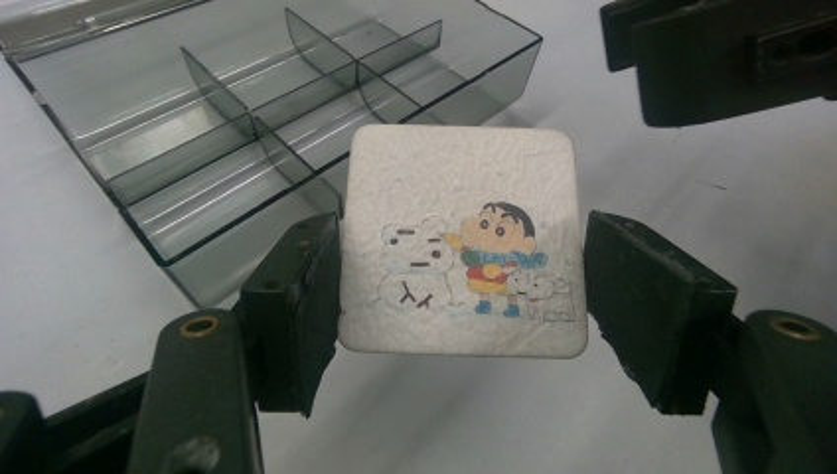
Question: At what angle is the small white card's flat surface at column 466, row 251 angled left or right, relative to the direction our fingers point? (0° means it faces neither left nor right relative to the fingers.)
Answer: 0 degrees

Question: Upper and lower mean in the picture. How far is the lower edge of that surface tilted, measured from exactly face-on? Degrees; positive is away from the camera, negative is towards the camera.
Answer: -14

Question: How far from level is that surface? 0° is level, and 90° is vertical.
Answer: 19 degrees

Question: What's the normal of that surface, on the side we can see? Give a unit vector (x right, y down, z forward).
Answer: x=0.00, y=-0.27, z=-0.96

